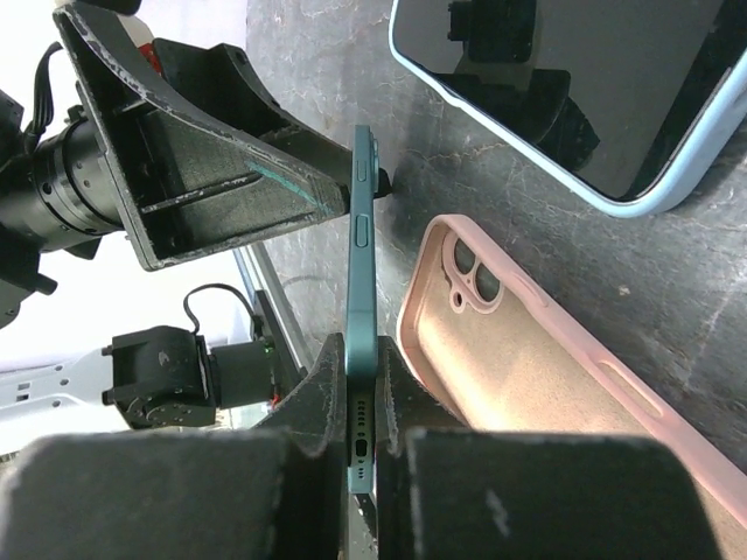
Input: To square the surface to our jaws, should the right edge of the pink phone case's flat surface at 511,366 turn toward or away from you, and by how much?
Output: Turn it away from me by 64 deg.
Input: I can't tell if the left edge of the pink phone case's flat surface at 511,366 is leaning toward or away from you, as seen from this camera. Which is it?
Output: Away.
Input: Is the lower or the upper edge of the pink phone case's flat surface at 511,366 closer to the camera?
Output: Upper.
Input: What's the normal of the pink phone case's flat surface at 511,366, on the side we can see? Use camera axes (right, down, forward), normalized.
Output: x=-0.89, y=0.10, z=-0.44
